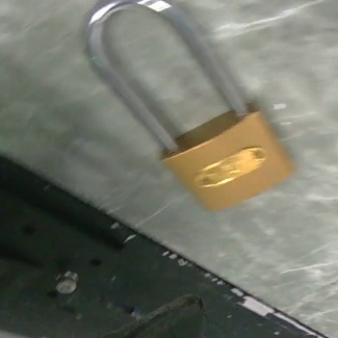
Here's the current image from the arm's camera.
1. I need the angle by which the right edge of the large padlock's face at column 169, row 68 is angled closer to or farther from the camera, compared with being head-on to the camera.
1° closer
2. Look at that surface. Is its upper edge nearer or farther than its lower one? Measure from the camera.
Nearer
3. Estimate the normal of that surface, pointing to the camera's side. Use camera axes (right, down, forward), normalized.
[0.00, 0.61, -0.79]
